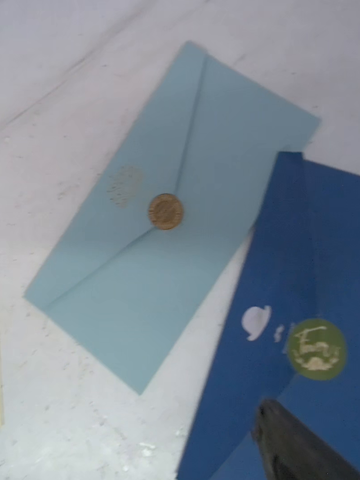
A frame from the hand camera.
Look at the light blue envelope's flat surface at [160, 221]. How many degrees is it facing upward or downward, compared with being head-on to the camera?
10 degrees upward.
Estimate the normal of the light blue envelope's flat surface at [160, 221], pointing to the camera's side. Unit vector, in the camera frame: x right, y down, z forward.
x=0.05, y=-0.11, z=-0.99
